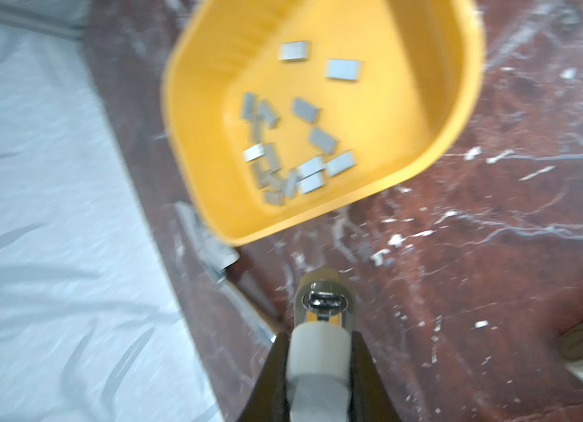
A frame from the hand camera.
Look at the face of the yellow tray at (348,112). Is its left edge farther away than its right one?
yes

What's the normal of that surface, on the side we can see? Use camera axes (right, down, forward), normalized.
x=-0.63, y=0.24, z=-0.74

